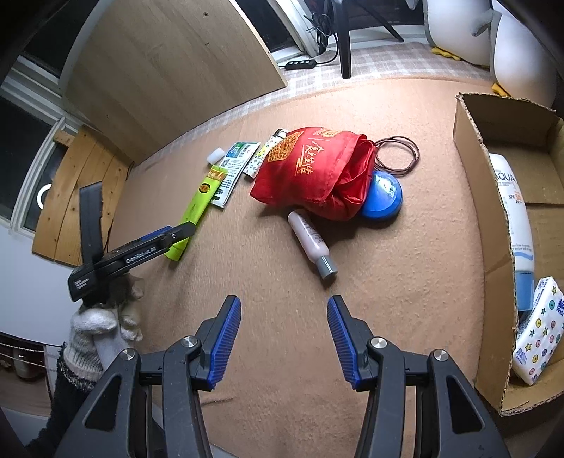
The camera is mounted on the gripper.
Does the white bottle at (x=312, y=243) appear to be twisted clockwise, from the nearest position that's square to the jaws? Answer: no
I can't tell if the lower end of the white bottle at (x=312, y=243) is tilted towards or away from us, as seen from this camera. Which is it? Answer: towards us
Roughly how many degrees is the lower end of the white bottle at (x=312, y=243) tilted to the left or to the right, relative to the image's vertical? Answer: 31° to the right
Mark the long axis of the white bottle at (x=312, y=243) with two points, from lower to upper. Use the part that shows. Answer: (x=331, y=276) and (x=292, y=211)
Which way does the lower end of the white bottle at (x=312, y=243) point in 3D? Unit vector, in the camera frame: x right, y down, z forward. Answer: [0.43, 0.78, -0.44]
